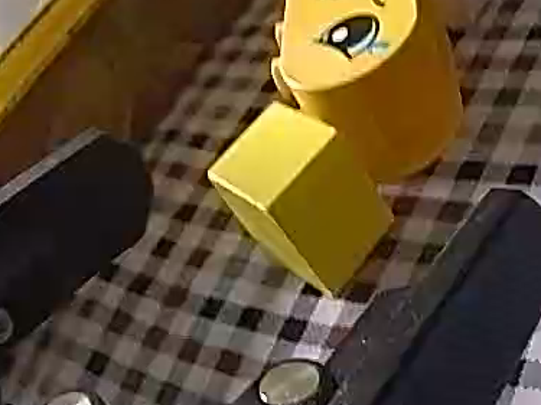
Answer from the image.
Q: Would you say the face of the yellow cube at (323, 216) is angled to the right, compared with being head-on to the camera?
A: yes
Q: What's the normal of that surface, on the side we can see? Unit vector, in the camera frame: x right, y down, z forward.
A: [0.47, 0.25, -0.85]
